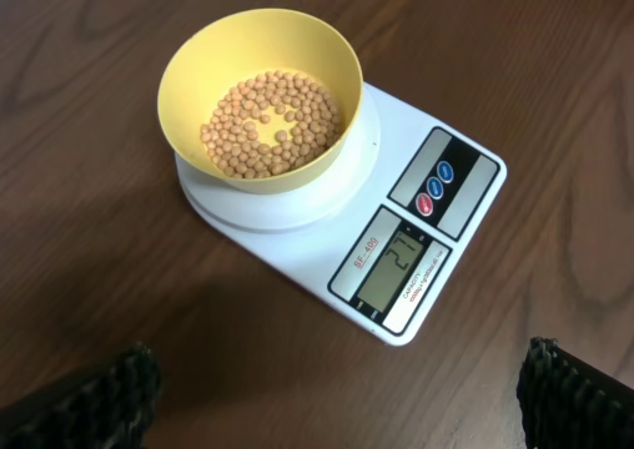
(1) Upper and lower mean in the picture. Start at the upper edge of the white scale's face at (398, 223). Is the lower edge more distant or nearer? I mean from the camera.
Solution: Nearer
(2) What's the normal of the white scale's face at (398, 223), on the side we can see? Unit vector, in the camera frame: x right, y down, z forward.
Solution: (-0.02, -0.30, -0.95)
